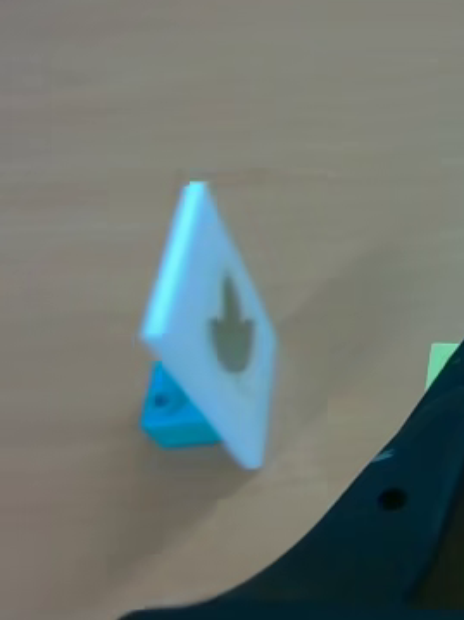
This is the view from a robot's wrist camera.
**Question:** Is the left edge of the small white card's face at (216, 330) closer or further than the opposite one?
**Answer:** closer

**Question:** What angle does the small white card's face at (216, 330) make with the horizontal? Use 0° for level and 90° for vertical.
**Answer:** 87°

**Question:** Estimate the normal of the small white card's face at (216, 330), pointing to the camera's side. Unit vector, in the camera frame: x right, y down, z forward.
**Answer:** [0.94, -0.07, -0.33]

